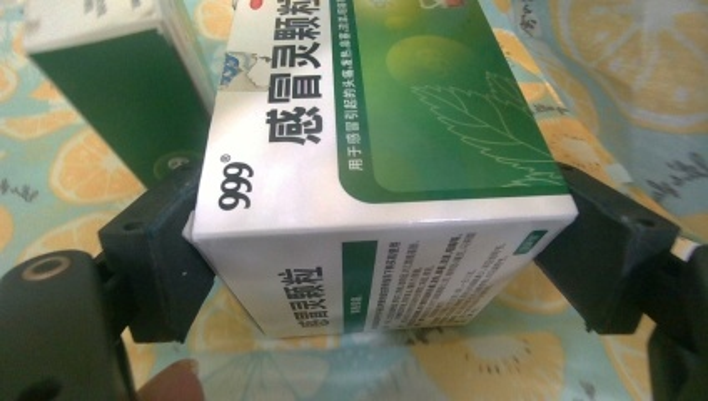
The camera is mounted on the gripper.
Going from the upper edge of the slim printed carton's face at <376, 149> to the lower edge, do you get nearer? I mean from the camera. Yep.
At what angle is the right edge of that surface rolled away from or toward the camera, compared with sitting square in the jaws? 0 degrees.
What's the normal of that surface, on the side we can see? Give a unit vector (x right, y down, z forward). (0.00, -0.50, -0.87)
